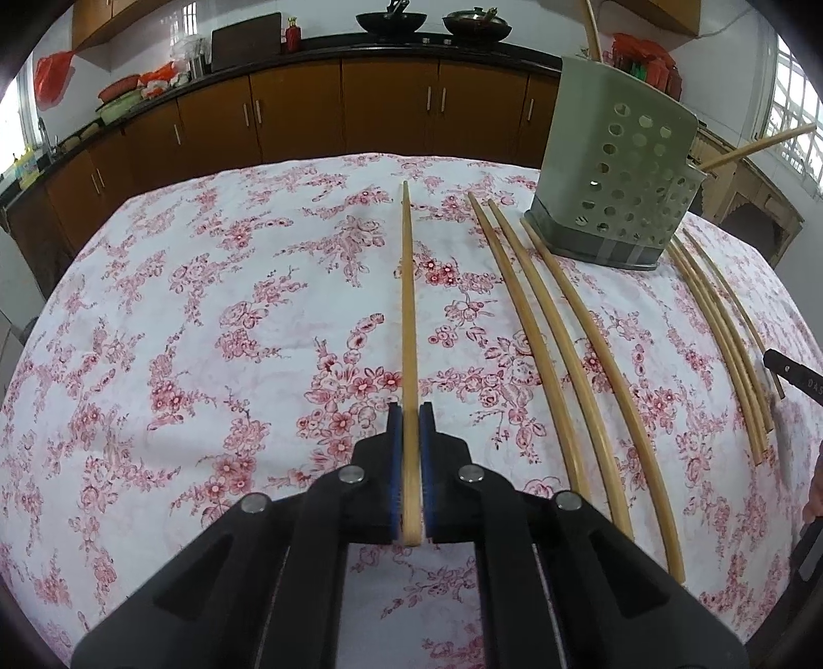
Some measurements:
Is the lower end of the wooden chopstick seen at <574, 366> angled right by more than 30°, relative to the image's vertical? No
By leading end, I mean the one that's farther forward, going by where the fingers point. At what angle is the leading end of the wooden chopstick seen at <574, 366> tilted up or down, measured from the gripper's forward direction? Up by 38°
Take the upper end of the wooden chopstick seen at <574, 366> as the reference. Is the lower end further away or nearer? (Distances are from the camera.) Nearer
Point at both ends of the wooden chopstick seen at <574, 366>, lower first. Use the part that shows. <625, 542> and <490, 199>
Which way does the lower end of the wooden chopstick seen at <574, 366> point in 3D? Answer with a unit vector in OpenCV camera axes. x=0.11, y=0.80, z=-0.59
